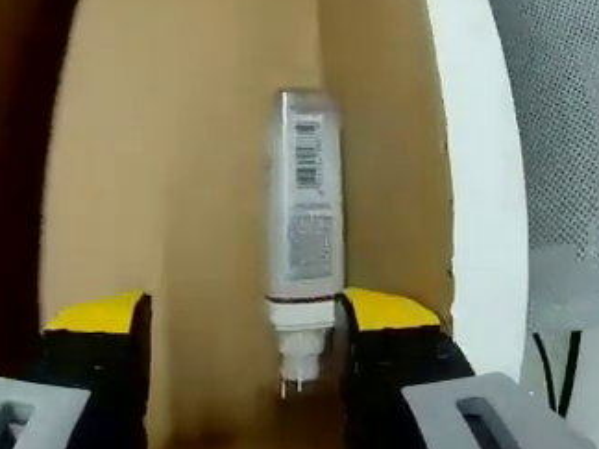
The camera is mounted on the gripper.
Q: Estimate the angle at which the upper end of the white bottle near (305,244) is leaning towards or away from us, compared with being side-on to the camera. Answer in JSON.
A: {"direction": "towards", "degrees": 3}
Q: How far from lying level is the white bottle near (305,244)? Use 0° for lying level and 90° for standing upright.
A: 2°
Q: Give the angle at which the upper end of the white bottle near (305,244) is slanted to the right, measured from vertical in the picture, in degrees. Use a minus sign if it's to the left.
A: 2
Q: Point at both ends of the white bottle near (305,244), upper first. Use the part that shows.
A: (307,91) and (296,394)
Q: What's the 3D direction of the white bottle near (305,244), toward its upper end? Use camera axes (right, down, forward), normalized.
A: (0.02, -1.00, 0.01)
